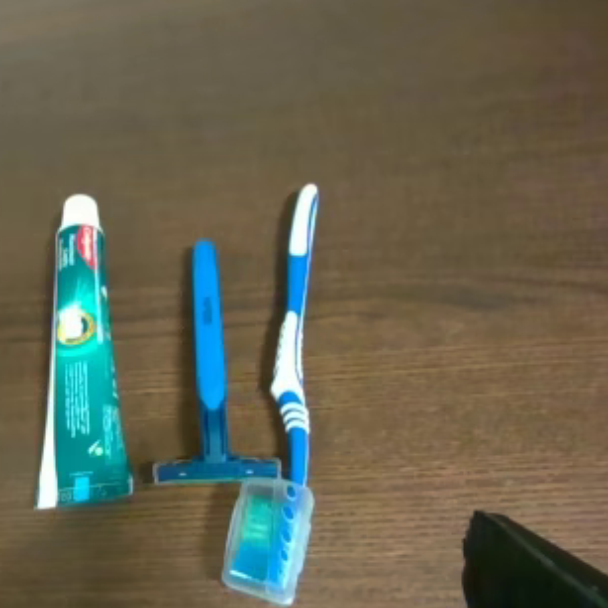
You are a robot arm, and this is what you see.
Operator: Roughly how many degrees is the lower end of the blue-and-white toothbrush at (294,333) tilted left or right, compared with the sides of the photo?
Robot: Left by 3°
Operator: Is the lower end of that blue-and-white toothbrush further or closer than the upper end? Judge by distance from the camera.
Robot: Closer
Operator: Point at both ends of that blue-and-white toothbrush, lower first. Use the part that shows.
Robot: (286,482) and (302,185)
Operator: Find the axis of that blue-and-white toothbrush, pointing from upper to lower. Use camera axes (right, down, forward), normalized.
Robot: [-0.03, 0.77, -0.63]
